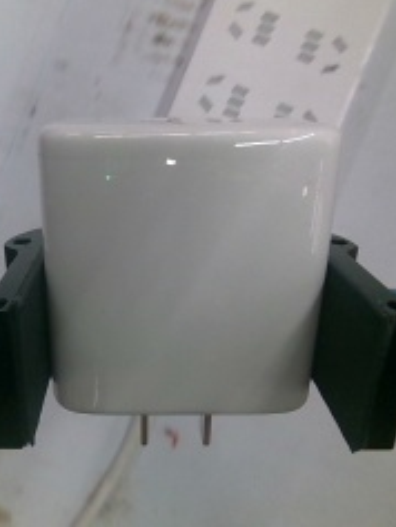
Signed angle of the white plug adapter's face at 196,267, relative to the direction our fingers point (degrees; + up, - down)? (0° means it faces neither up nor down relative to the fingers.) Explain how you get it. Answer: Normal (right, down, forward): x=0.11, y=0.30, z=-0.95
Fingers: x=-0.13, y=-0.31, z=0.94
Result: 1
